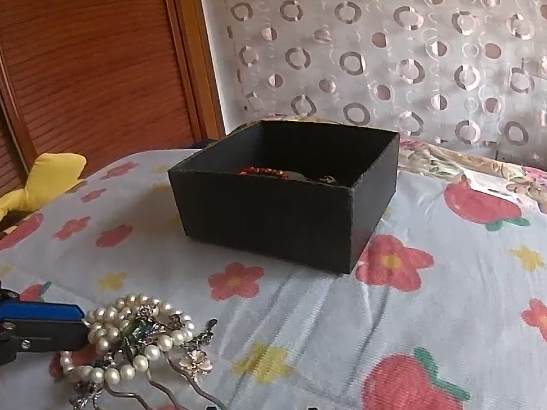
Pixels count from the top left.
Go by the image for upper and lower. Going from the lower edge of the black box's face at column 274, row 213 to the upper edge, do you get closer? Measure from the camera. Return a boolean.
True
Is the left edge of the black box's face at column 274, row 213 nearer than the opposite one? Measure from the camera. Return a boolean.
False
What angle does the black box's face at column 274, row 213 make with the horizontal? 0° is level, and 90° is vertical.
90°.
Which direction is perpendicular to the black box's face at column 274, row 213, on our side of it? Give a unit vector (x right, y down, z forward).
[-0.48, 0.46, -0.75]
